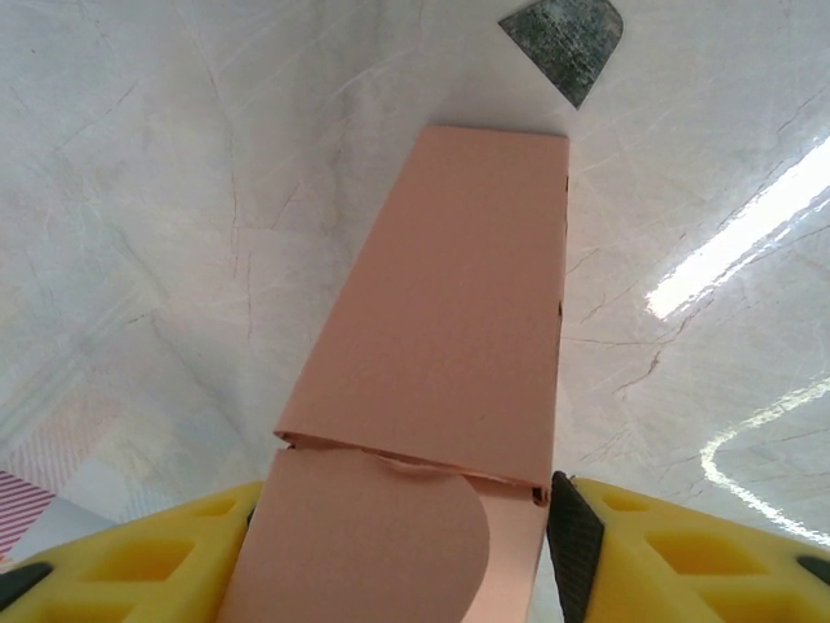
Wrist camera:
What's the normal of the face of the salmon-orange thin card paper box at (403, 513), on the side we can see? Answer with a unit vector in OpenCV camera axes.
[-0.07, -0.65, -0.76]
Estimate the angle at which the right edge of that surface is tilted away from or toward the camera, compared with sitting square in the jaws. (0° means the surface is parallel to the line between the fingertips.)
toward the camera by 4°
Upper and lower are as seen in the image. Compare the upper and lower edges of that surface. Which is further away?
the upper edge
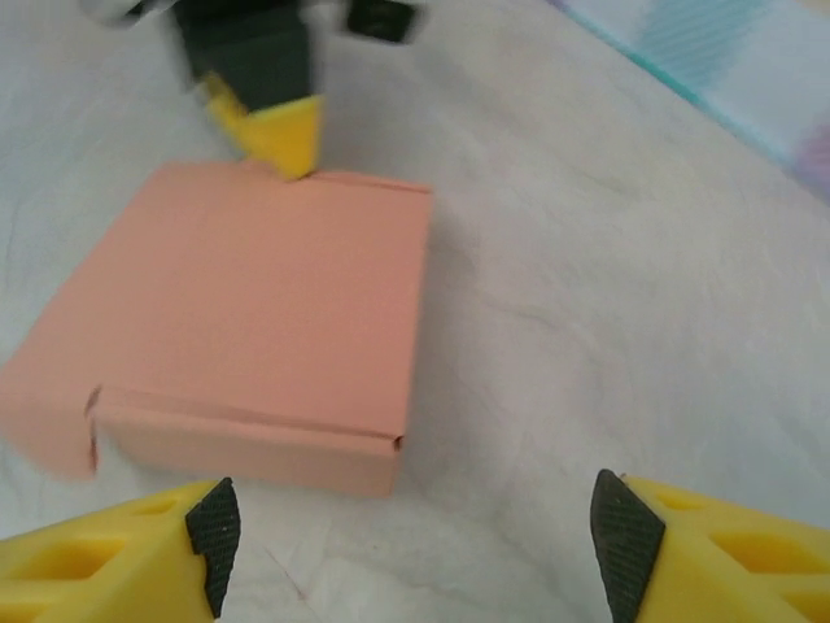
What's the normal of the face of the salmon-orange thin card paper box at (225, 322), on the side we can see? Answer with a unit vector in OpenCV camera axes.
[0.12, -0.63, -0.77]
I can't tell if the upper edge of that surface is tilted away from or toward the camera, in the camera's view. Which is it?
away from the camera
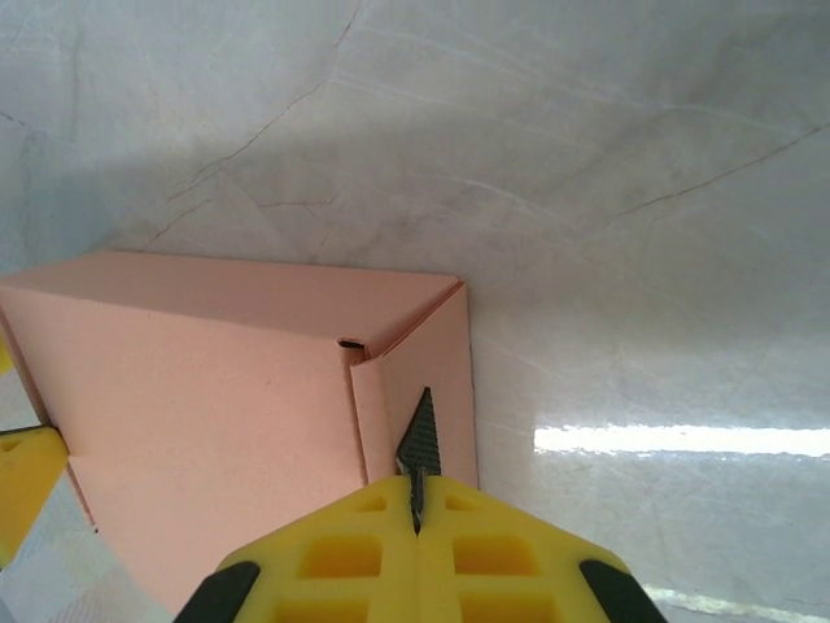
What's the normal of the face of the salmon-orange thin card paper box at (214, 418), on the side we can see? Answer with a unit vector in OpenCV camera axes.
[-0.48, 0.37, -0.79]
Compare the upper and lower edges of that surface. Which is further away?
the lower edge
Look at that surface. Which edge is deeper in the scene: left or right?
the left edge
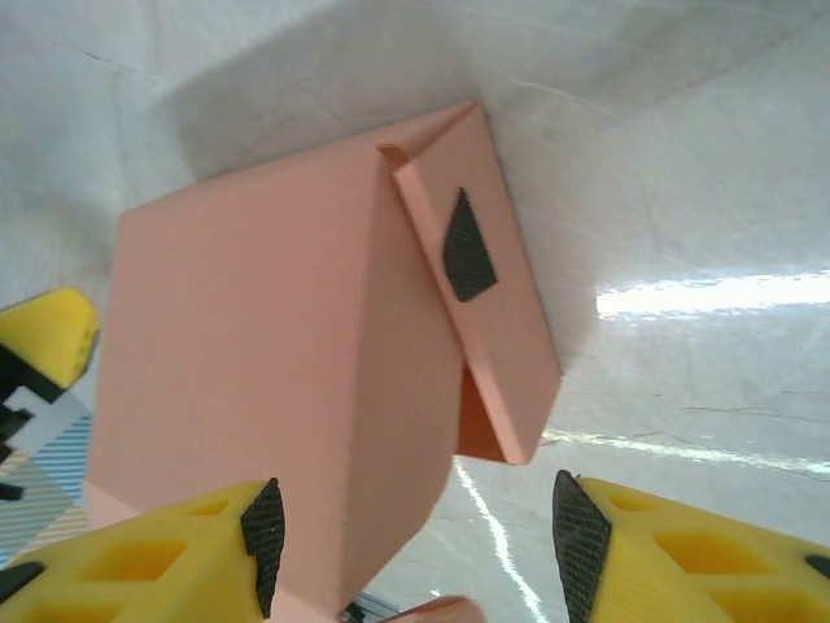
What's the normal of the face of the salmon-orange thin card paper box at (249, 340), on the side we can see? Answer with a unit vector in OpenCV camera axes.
[-0.61, -0.04, -0.79]
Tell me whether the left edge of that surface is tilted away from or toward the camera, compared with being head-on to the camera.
away from the camera
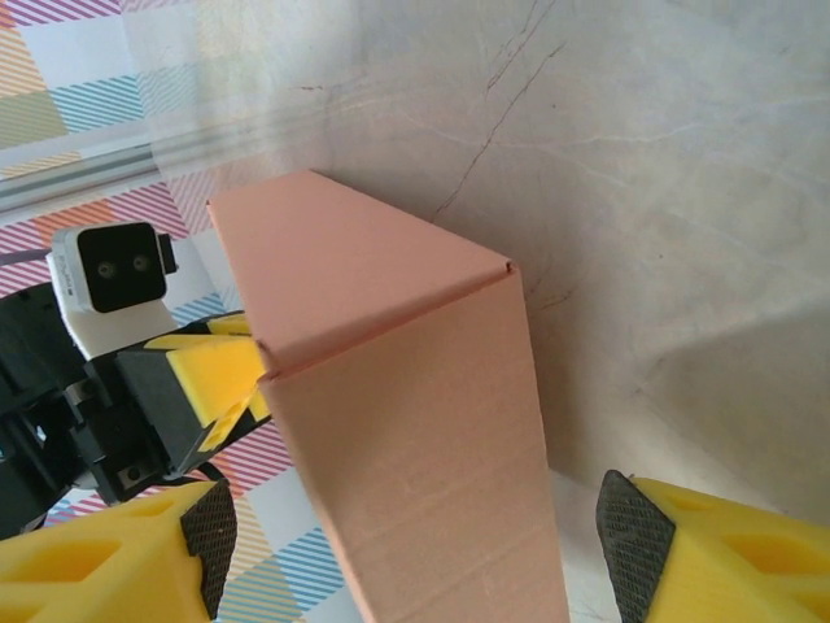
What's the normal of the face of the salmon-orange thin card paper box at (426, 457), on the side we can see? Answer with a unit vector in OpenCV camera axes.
[0.39, 0.34, -0.86]
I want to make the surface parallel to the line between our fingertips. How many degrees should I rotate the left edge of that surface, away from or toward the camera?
turn it away from the camera by 22°
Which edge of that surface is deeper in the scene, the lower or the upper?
the lower edge
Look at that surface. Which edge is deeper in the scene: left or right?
the right edge
